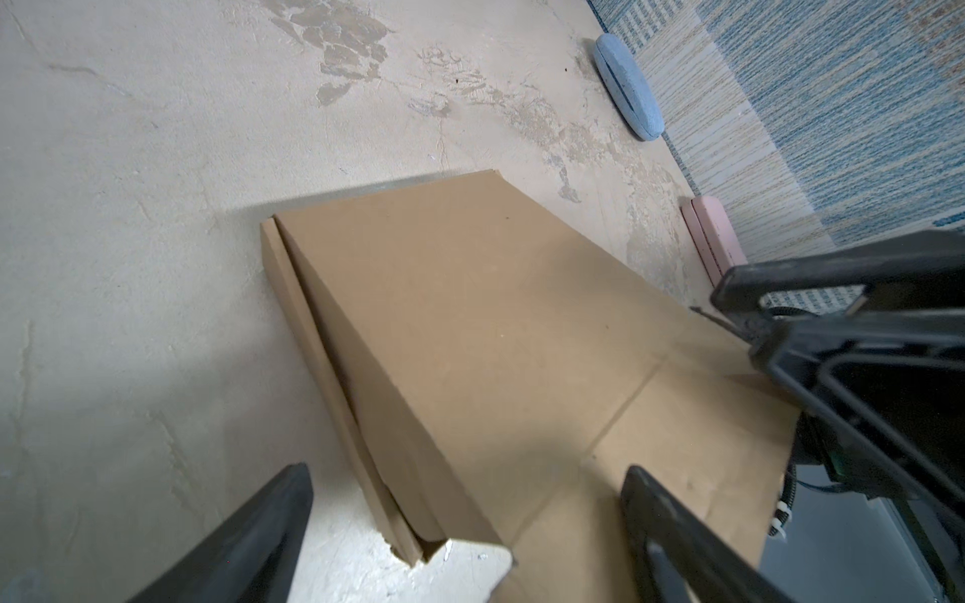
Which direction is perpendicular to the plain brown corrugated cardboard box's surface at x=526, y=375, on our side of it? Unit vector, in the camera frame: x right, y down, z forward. x=0.24, y=-0.70, z=-0.68
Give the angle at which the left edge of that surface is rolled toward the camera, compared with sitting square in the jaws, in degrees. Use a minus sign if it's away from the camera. 11
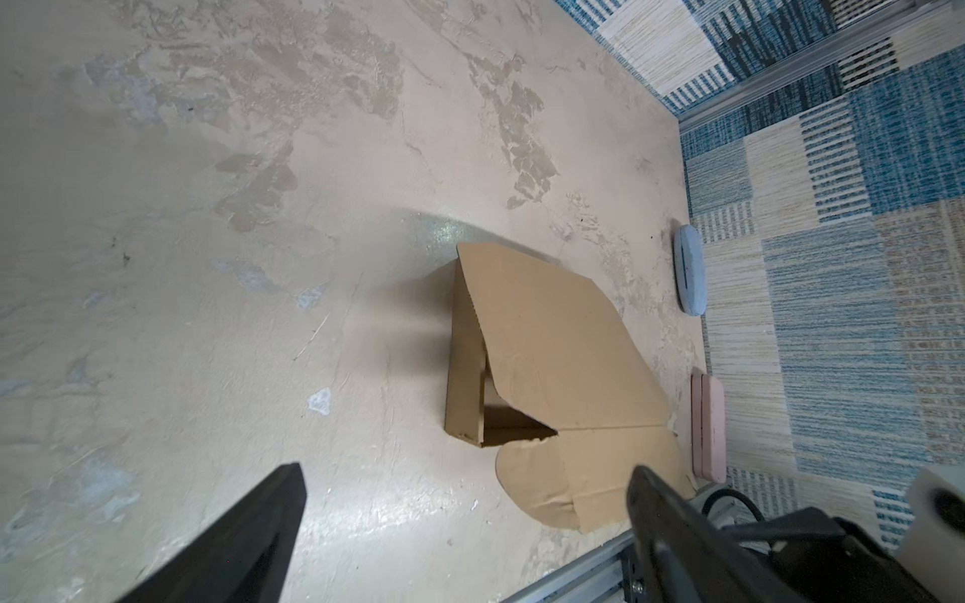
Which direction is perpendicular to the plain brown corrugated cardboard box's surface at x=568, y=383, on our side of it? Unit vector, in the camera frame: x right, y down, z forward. x=0.56, y=-0.56, z=-0.61
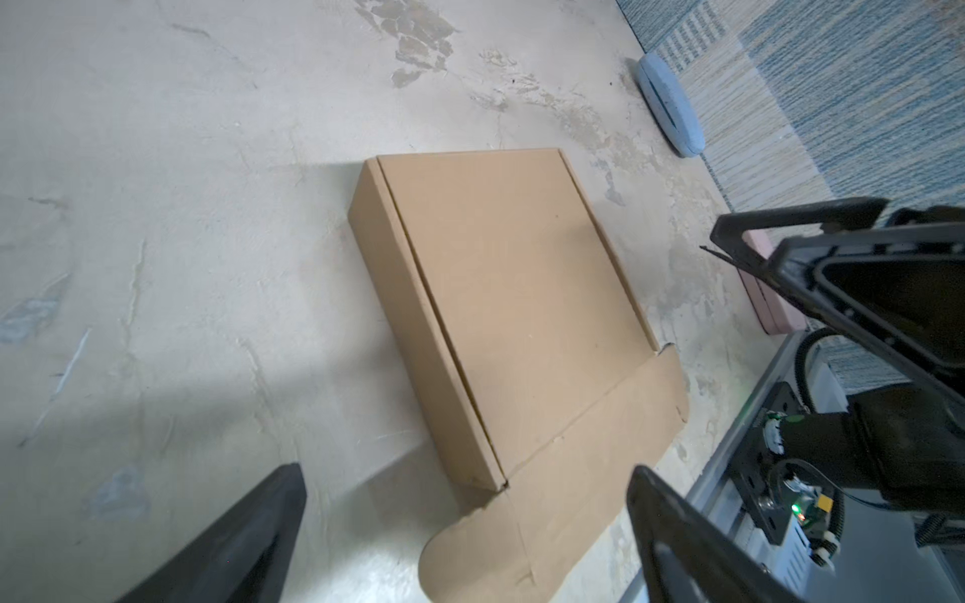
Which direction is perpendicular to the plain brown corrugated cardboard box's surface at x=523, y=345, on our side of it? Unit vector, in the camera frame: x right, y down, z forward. x=0.53, y=-0.30, z=-0.79
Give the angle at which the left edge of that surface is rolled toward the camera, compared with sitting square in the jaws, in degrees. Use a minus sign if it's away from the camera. 28
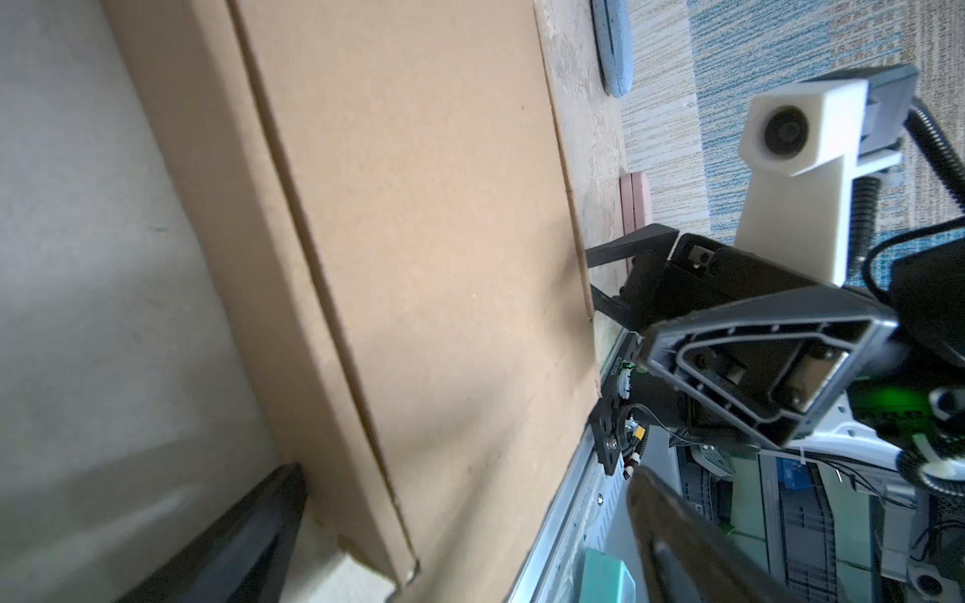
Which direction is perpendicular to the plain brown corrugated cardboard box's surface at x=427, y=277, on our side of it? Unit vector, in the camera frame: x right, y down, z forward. x=0.81, y=-0.01, z=-0.59
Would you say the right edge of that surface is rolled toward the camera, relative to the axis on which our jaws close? no
